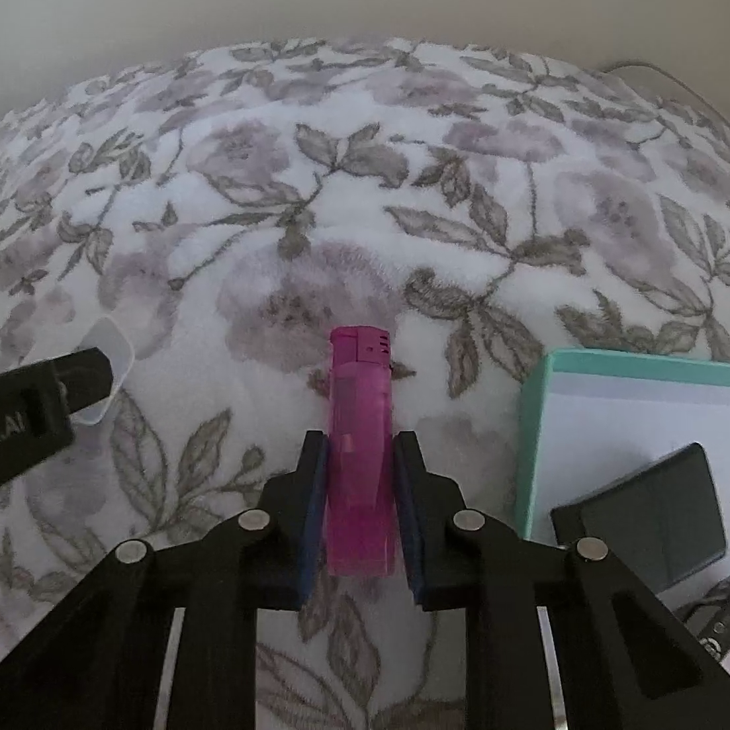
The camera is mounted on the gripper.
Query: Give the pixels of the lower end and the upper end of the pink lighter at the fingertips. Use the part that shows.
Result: x=357, y=576 and x=362, y=326
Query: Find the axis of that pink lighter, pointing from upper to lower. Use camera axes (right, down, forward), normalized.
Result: x=-0.01, y=0.90, z=-0.43
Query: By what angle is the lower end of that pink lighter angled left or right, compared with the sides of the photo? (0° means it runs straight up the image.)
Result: Left by 1 degree
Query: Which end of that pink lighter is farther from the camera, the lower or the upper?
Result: Upper
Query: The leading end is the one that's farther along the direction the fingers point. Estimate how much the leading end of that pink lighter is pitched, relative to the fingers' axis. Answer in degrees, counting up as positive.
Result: 46
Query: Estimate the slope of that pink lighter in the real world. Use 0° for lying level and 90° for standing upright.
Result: 2 degrees
